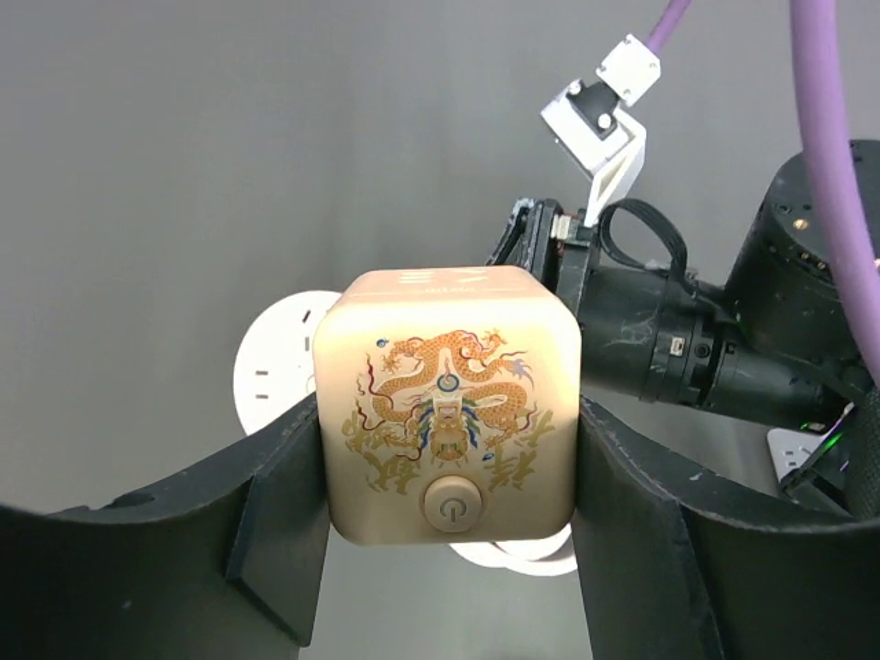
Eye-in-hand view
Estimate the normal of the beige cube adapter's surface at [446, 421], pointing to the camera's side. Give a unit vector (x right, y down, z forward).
(0.02, 0.20, -0.98)

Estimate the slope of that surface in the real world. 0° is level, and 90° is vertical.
26°

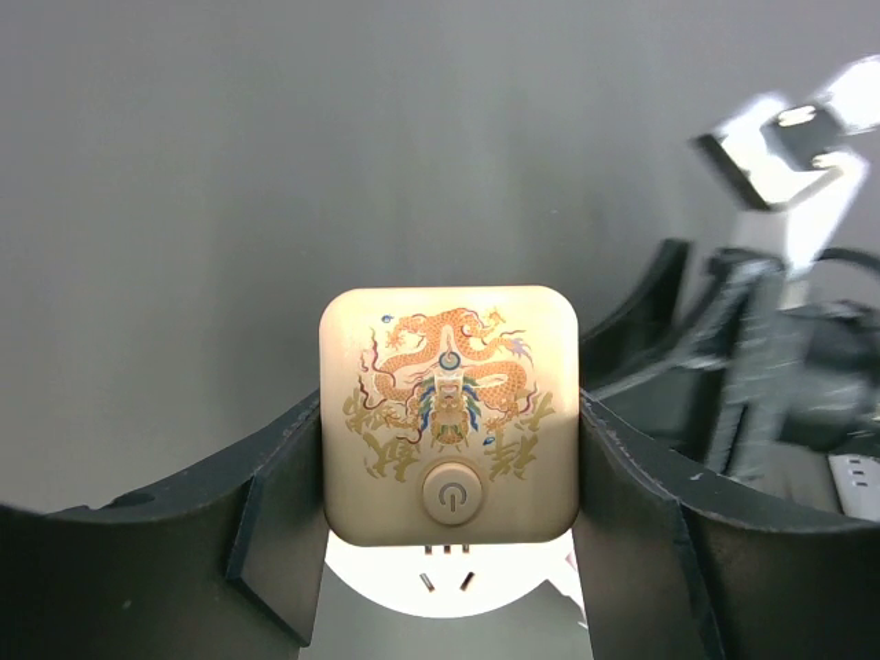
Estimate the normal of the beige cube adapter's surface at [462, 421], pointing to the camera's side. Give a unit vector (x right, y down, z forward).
(0.04, 0.08, -1.00)

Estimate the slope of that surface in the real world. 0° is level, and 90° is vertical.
18°

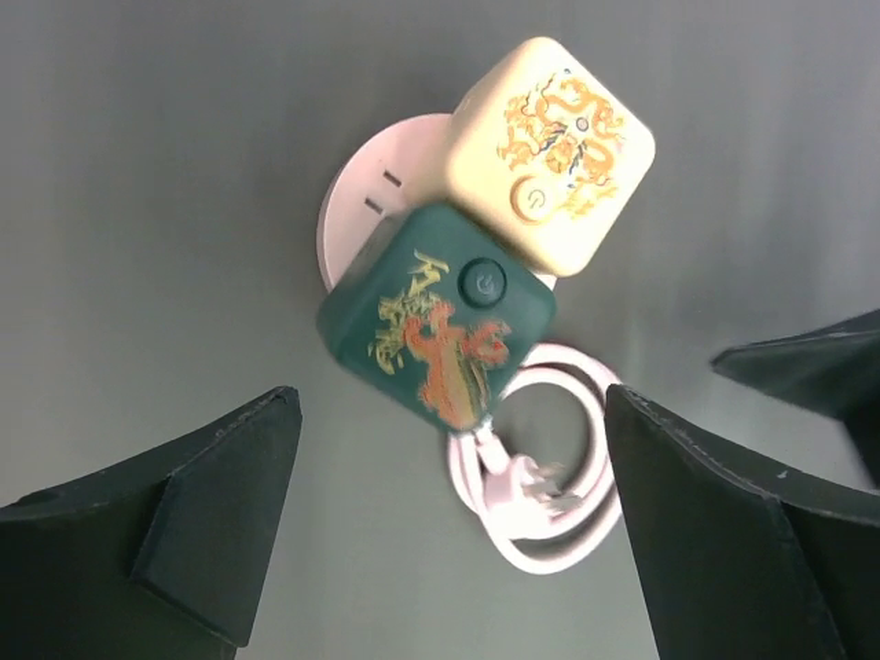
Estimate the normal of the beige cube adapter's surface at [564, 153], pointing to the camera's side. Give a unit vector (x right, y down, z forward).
(0.26, 0.15, -0.95)

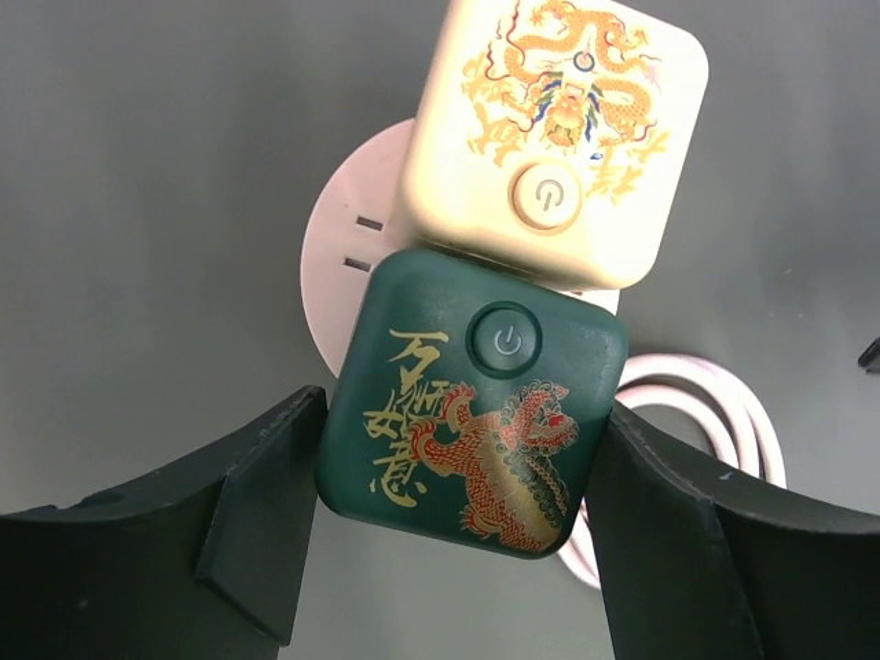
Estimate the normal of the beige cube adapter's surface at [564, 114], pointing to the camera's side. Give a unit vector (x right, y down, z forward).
(0.18, 0.05, -0.98)

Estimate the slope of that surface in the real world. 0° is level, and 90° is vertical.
1°

